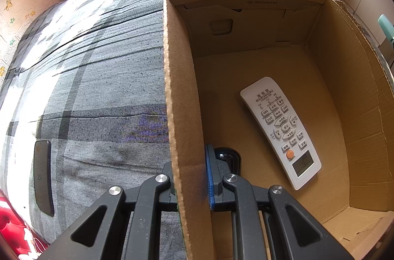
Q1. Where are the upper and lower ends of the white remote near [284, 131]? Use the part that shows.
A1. [253, 82] and [309, 183]

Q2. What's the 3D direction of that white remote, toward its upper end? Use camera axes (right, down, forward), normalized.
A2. [-0.49, -0.86, 0.14]

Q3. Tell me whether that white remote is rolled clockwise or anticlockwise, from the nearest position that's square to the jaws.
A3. anticlockwise

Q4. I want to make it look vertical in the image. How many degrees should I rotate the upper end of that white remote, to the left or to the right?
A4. turn it right by 29°

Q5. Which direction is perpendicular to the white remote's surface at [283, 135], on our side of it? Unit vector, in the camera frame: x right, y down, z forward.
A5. [-0.08, -0.12, -0.99]

